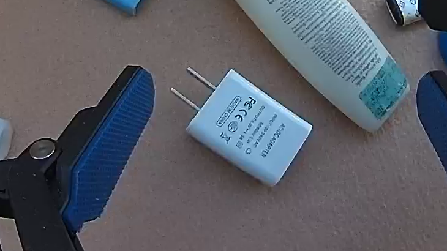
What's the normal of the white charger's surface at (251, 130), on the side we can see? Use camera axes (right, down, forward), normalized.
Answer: x=0.12, y=-0.07, z=-0.99
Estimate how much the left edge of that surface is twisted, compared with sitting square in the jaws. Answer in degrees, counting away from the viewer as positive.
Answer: -15
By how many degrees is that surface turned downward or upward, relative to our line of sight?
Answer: upward by 3 deg
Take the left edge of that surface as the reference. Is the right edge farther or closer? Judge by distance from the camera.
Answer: farther
